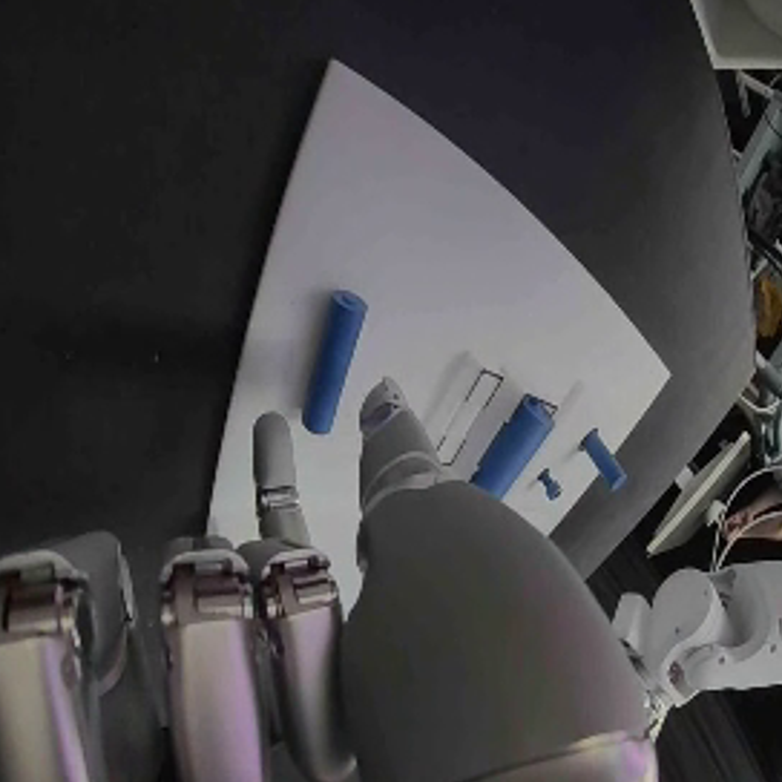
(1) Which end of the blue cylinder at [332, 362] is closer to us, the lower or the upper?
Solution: The upper end.
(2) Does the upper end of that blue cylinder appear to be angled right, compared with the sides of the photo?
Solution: Yes.
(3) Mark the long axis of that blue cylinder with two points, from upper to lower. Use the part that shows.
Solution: [352, 293] and [313, 432]
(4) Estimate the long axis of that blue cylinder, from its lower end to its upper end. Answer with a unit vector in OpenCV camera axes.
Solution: (0.37, -0.80, -0.47)
